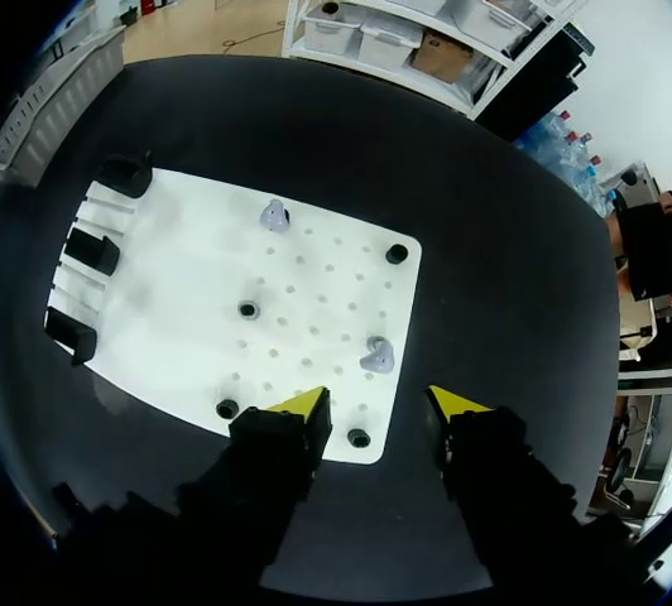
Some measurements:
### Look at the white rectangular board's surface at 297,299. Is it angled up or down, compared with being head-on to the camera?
up

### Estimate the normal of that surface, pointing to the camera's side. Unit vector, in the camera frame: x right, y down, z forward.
[0.15, -0.16, -0.98]

